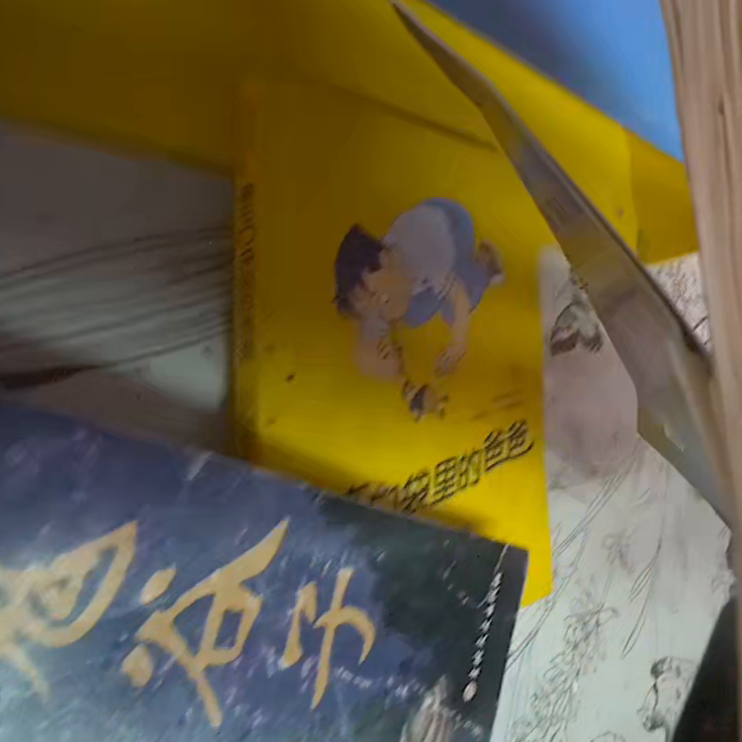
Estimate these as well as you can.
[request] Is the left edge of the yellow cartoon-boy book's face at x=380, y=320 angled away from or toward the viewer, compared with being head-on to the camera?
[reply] Toward the viewer
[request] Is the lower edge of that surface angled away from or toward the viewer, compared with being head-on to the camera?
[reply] Toward the viewer
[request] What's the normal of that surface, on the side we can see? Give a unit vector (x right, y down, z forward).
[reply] (0.65, -0.10, -0.76)
